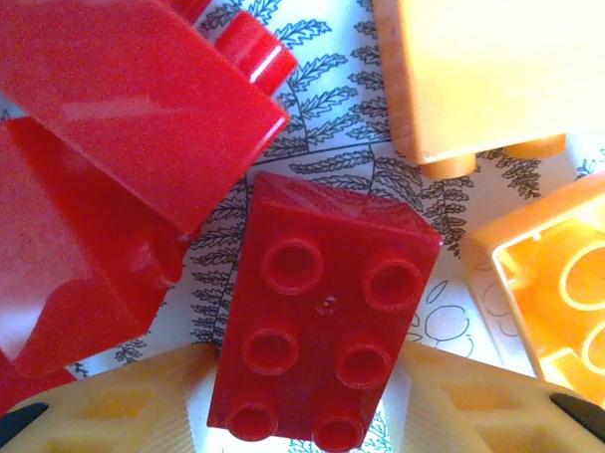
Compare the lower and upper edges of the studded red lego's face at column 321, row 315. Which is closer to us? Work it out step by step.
Normal (right, down, forward): [0.06, 0.42, -0.91]
Result: The upper edge
